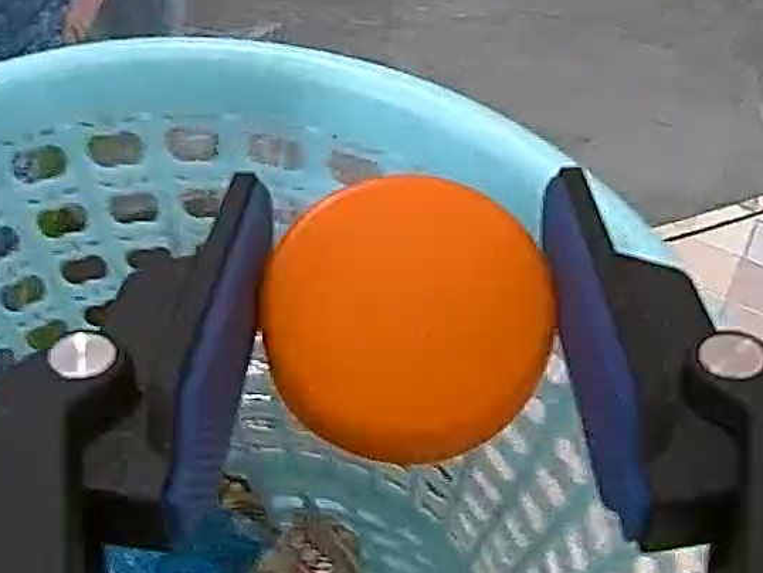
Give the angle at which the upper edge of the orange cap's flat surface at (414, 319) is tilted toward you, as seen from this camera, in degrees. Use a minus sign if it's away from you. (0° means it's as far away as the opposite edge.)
-12

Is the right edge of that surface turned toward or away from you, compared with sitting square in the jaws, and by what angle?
Away from me by 4 degrees.

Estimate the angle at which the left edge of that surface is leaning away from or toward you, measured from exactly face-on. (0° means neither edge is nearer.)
Toward me by 5 degrees.

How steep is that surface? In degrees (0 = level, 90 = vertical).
18 degrees.

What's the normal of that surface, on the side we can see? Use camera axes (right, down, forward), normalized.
(0.05, -0.24, -0.97)

